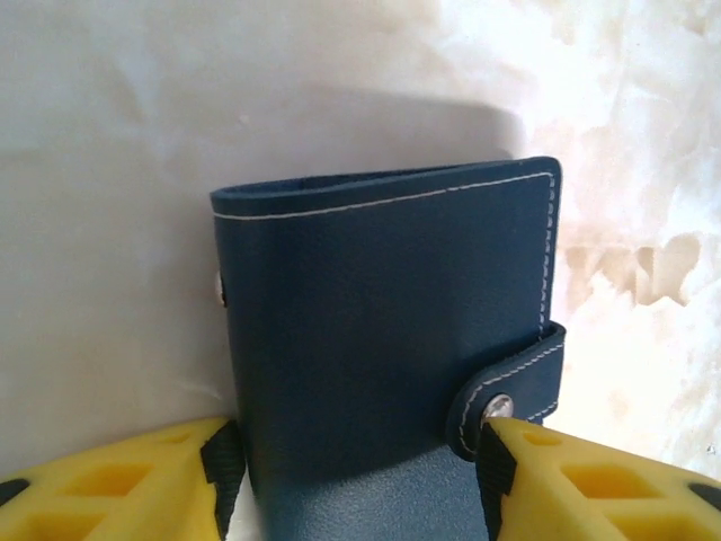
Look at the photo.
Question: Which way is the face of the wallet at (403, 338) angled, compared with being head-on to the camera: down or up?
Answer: Down

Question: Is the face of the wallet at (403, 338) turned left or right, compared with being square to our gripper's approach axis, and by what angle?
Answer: Right by 29 degrees

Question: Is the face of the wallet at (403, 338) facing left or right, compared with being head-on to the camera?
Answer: Right

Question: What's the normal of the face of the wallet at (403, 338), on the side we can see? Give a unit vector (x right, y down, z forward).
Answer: (0.49, 0.24, -0.83)

